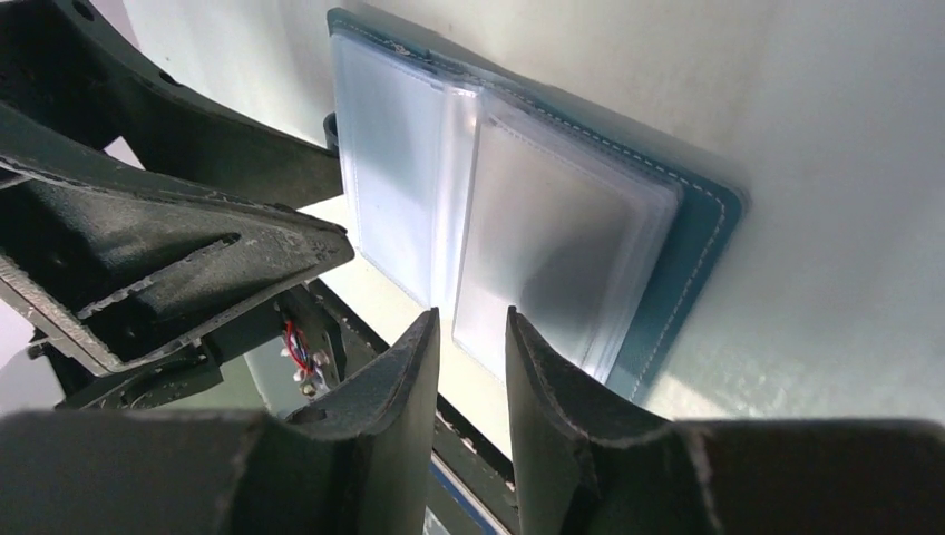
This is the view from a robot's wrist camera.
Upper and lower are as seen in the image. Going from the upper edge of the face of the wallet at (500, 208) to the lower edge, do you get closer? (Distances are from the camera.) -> No.
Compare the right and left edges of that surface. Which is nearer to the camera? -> The right edge.
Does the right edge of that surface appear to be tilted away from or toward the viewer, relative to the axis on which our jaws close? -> Toward the viewer.
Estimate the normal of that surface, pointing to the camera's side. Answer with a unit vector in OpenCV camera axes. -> x=-0.72, y=0.39, z=-0.57
